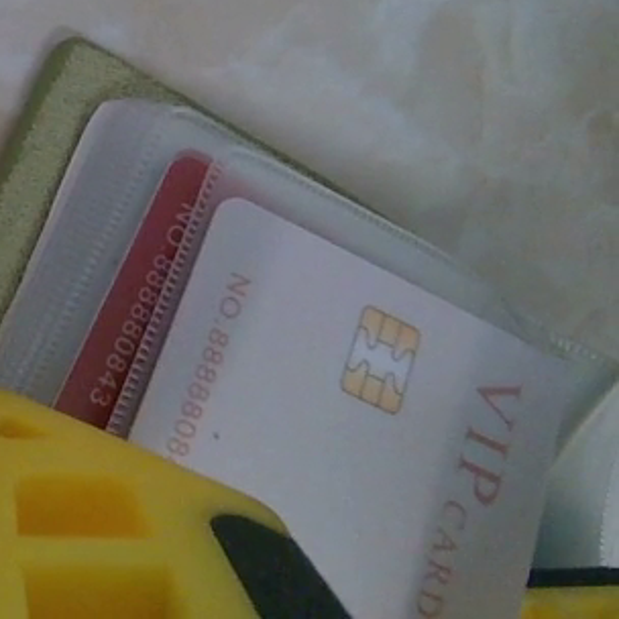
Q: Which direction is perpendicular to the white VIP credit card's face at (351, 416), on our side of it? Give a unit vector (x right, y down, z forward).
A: [0.66, 0.11, -0.74]
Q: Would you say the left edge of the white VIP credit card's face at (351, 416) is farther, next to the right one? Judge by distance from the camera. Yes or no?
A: No.
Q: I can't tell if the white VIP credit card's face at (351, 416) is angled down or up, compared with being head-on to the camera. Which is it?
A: Down.
